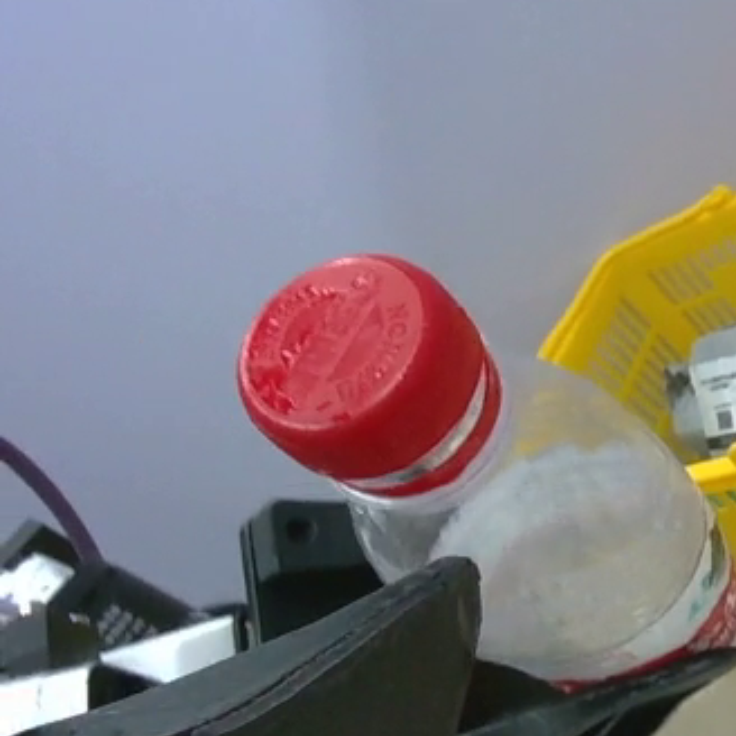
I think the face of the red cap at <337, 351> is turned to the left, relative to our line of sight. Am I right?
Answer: yep
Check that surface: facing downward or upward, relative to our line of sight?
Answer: upward
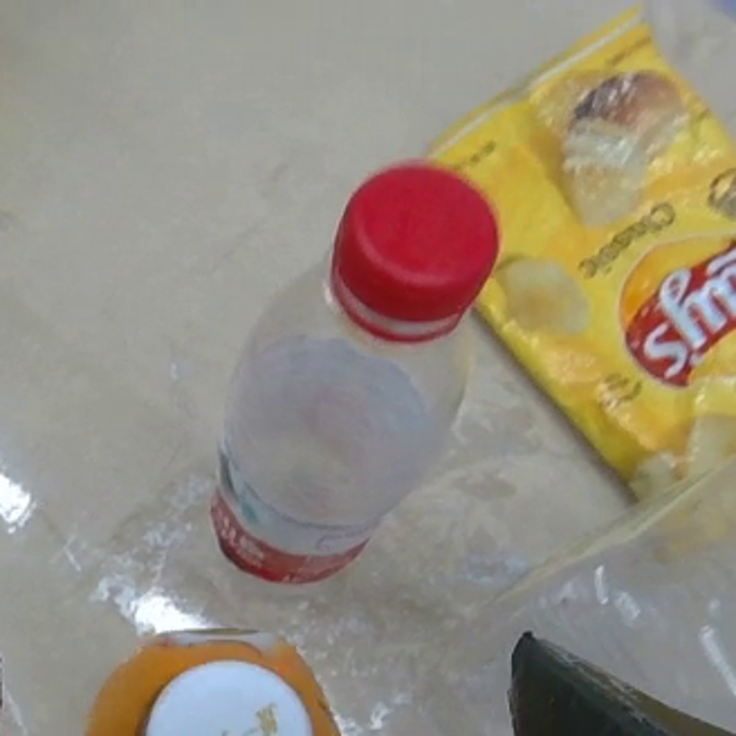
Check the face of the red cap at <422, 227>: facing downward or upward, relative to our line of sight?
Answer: upward
